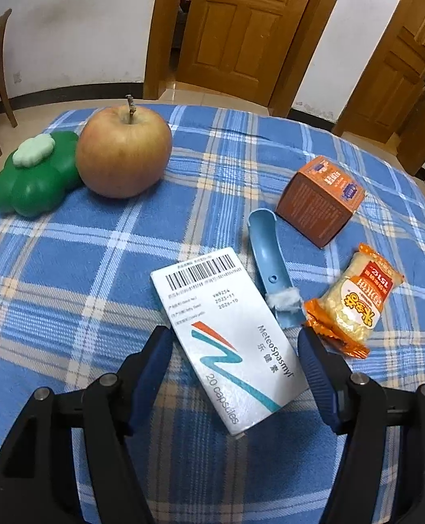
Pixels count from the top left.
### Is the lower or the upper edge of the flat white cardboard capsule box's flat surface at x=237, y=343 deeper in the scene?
upper

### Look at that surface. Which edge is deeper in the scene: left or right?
right

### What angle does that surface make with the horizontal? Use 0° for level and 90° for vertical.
0 deg

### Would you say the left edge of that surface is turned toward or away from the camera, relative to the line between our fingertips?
toward

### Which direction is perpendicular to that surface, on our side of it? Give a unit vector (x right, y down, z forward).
[0.14, -0.51, -0.85]

